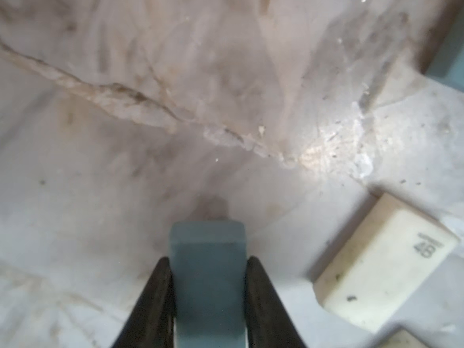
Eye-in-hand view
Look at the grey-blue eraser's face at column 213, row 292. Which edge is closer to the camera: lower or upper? The upper edge
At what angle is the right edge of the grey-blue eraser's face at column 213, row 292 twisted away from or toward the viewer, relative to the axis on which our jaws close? 2 degrees toward the viewer
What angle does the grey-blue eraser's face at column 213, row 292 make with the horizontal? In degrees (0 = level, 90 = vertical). 9 degrees
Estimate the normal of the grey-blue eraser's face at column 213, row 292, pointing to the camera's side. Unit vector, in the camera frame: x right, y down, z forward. [0.04, 0.32, -0.95]
